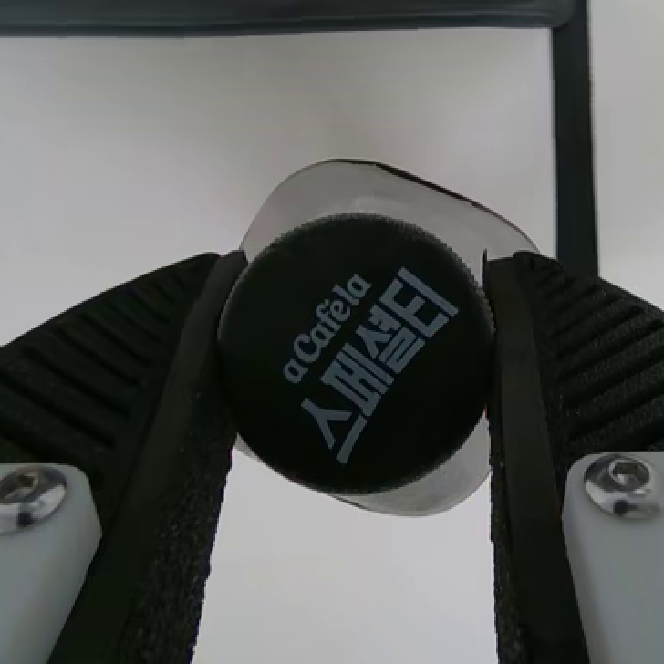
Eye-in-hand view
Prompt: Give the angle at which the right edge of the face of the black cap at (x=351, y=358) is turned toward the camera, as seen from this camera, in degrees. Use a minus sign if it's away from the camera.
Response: 7

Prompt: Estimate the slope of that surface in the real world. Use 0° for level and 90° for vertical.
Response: 10°

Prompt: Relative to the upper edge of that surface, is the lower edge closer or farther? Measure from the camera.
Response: farther

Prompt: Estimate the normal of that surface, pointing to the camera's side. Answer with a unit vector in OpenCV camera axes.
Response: x=-0.14, y=0.13, z=-0.98

